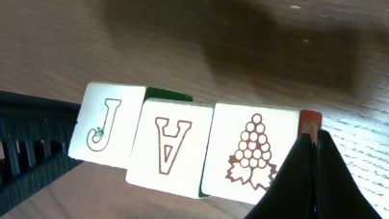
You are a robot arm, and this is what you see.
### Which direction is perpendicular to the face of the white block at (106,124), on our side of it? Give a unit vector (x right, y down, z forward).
(-0.59, -0.11, -0.80)

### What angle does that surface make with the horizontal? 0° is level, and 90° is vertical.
20 degrees

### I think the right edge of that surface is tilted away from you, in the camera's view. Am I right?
Nope

